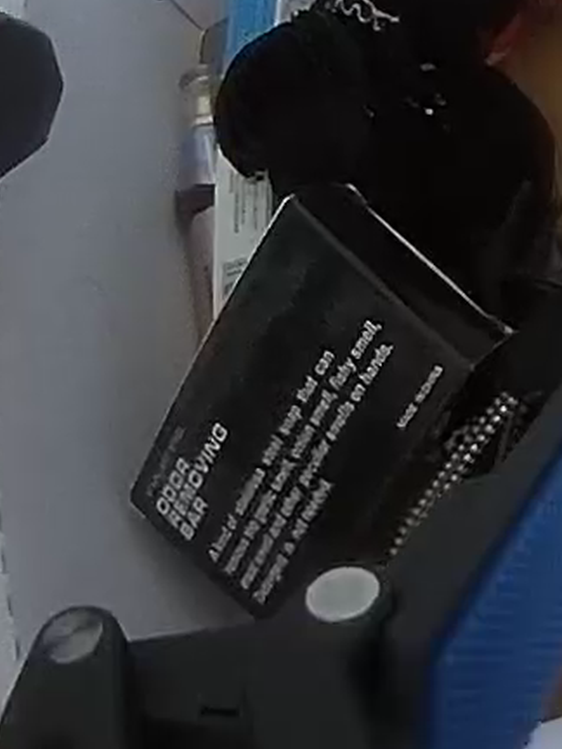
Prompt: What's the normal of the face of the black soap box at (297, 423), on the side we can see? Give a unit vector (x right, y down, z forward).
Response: [-0.42, 0.26, -0.87]

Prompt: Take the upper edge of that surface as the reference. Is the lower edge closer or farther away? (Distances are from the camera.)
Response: Farther away.

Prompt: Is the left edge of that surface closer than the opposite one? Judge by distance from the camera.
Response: No.

